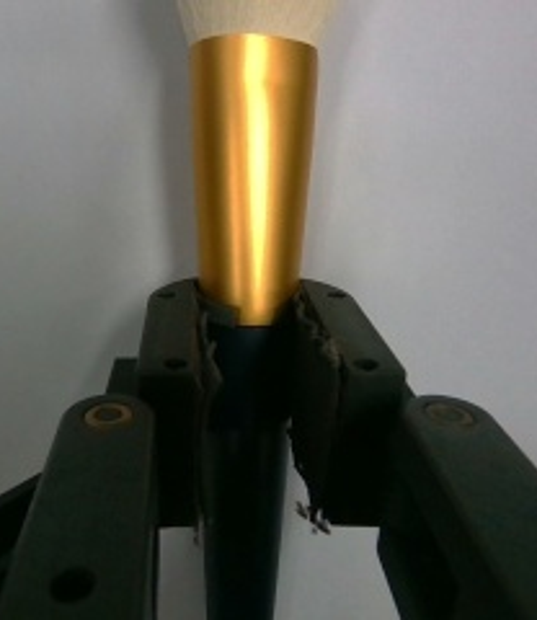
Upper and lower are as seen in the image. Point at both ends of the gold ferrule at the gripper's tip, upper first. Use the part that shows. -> [255, 34] and [246, 324]
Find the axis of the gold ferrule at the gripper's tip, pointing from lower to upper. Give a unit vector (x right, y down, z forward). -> [0.04, -0.97, -0.26]
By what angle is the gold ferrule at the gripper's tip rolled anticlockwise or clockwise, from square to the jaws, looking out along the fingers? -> 0 degrees
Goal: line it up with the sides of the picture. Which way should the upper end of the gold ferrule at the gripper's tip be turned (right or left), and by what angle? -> Turn it left by 2 degrees
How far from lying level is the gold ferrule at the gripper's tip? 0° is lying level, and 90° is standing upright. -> 10 degrees
